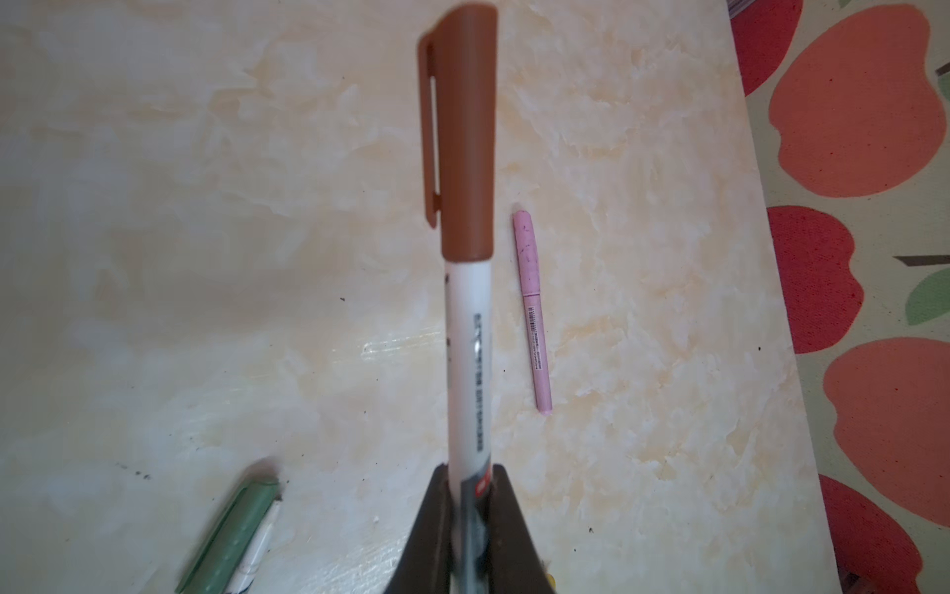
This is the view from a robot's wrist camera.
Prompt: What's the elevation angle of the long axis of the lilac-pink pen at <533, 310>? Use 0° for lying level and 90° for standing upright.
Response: 2 degrees.

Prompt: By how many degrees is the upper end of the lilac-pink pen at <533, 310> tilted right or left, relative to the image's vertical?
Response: 6 degrees left.

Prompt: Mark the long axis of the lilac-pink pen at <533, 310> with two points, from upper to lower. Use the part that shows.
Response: <522, 210> and <544, 415>

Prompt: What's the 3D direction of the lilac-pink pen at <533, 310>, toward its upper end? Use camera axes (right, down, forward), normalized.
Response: [-0.11, -0.99, 0.03]

